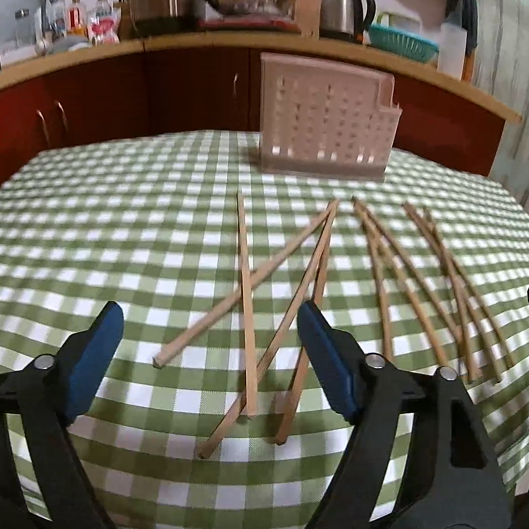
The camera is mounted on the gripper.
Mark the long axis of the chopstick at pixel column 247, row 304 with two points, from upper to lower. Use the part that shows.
column 238, row 191 and column 252, row 416
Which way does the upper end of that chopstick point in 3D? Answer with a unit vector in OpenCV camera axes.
x=-0.11, y=-0.70, z=0.71
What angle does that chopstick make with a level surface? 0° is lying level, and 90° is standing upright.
2 degrees
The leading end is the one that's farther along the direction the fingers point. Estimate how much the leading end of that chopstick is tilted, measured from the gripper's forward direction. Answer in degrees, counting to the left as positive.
-3
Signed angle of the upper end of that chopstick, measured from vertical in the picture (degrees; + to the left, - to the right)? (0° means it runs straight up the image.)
3
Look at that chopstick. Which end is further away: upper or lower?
Upper
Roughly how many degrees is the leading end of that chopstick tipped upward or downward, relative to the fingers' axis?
Up by 23 degrees
